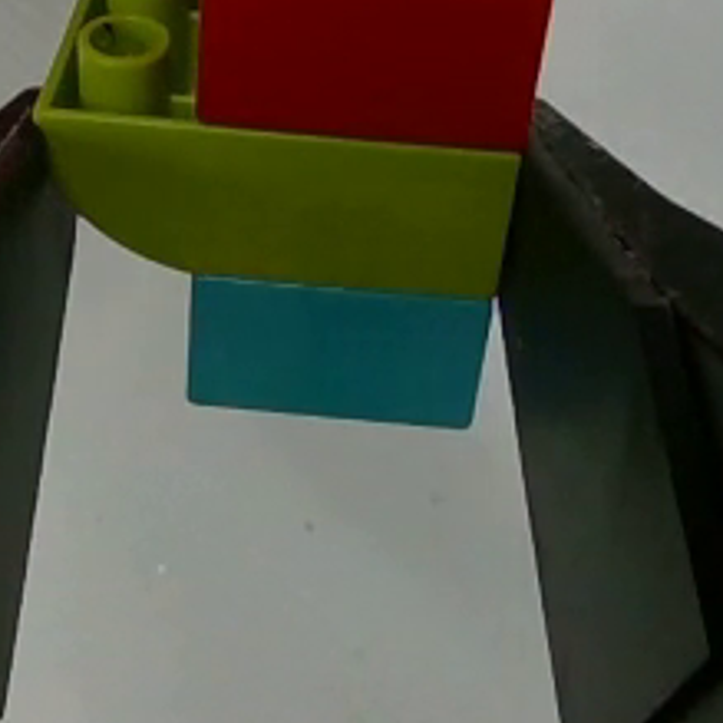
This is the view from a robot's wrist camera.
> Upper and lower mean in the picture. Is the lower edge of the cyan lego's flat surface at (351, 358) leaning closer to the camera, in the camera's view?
No.
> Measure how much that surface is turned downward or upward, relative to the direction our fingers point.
17° upward.
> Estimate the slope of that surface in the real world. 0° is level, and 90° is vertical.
39°.
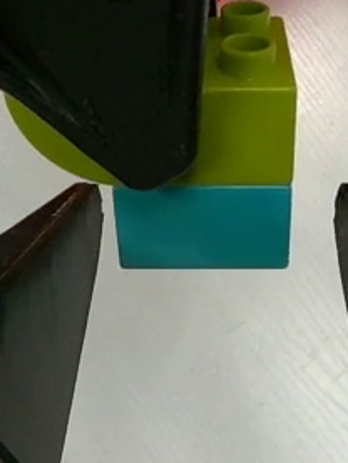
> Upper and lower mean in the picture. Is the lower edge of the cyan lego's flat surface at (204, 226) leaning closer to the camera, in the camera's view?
No.
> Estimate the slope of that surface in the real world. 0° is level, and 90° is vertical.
37°.
